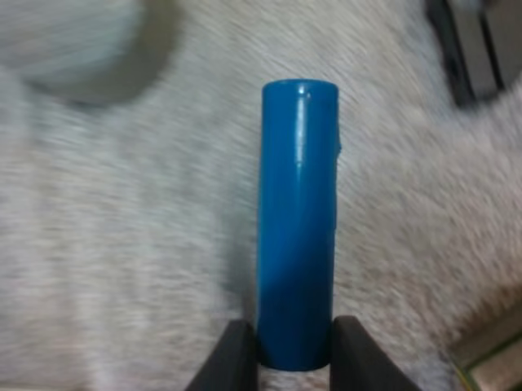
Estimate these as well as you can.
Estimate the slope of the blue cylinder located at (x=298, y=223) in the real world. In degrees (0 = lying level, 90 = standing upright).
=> 1°.
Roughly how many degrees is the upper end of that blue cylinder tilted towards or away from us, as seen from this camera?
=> 5° towards us.
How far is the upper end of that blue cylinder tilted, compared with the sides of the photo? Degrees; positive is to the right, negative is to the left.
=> 2
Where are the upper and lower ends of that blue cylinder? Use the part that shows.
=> (x=304, y=79) and (x=292, y=371)
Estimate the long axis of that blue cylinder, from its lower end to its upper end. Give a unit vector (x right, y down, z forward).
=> (0.04, -1.00, -0.02)
